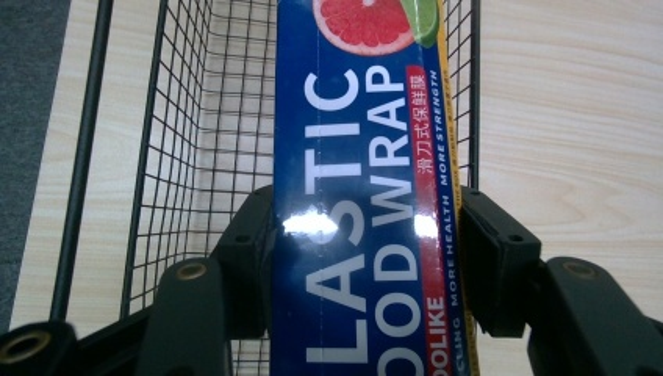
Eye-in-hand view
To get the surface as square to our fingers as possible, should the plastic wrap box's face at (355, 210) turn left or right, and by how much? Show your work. Normal (right, down, forward): x=-0.05, y=-0.20, z=-0.98
Fingers: x=0.00, y=-0.30, z=0.95
Result: turn it 3 deg right
